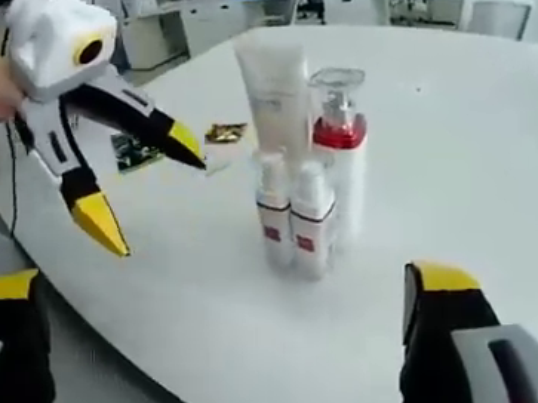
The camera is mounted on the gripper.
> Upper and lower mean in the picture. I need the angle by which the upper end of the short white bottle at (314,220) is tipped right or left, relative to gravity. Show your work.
Ends: upper (313,161); lower (312,279)
Axis, lower to upper (right, down, forward): x=-0.09, y=-0.81, z=-0.58
Up: x=-0.12, y=-0.73, z=-0.67
Result: 1° right
